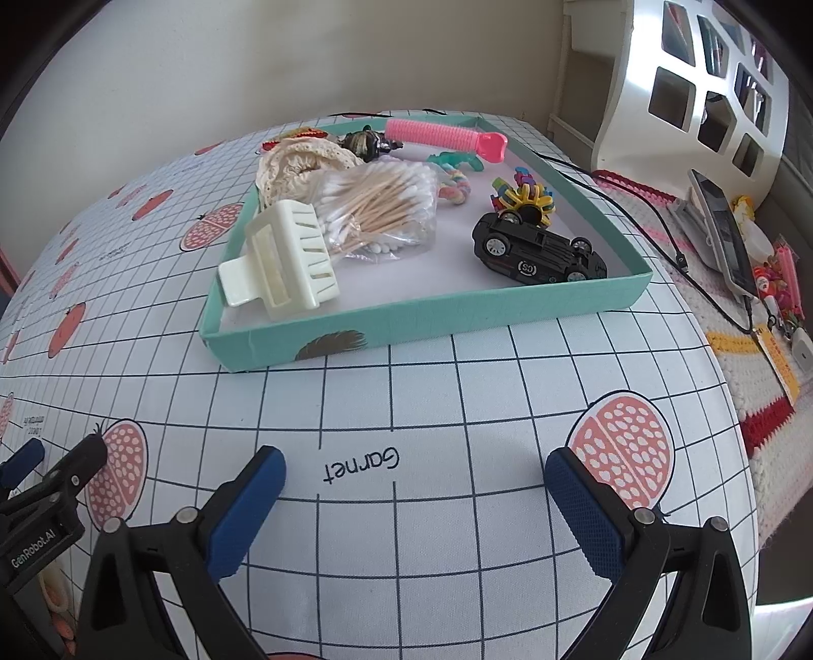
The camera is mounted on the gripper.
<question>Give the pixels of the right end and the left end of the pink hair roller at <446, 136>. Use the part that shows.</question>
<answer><505, 151> and <385, 127></answer>
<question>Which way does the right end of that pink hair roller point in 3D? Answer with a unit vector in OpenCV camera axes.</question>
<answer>x=0.94, y=0.31, z=-0.17</answer>
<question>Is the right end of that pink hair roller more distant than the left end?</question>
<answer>Nope.</answer>
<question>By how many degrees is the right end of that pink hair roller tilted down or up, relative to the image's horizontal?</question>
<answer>Down by 11 degrees.</answer>
